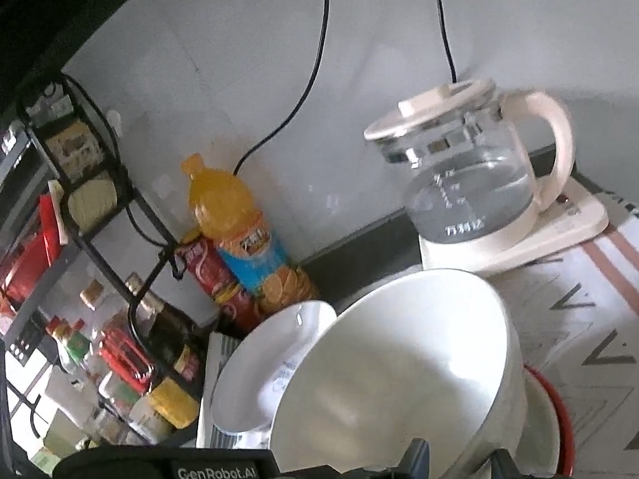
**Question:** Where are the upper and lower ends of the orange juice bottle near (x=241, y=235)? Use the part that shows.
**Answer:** (x=189, y=156) and (x=297, y=312)

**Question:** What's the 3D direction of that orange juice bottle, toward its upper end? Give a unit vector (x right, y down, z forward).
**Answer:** [-0.54, -0.81, -0.24]

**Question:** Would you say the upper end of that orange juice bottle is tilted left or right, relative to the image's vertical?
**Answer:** left

